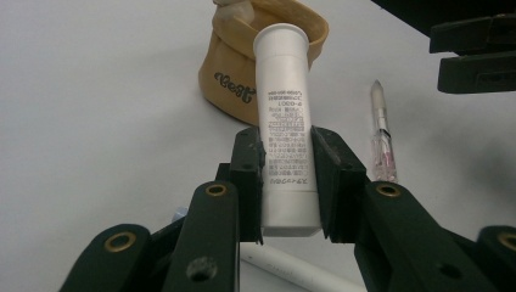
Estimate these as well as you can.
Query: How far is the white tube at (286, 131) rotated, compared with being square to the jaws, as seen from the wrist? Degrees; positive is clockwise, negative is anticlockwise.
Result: -2
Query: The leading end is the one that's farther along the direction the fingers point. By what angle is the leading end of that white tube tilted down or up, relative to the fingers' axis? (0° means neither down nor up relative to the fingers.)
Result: Up by 56°.
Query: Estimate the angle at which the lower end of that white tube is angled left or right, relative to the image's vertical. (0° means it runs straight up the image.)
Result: Right by 4°.
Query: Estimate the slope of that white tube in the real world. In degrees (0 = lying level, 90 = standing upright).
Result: 22°.
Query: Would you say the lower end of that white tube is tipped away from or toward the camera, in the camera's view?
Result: Toward.
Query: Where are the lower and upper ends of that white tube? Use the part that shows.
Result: (293, 235) and (278, 23)
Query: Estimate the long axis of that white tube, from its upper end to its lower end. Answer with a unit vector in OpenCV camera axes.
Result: (0.04, 0.96, -0.29)
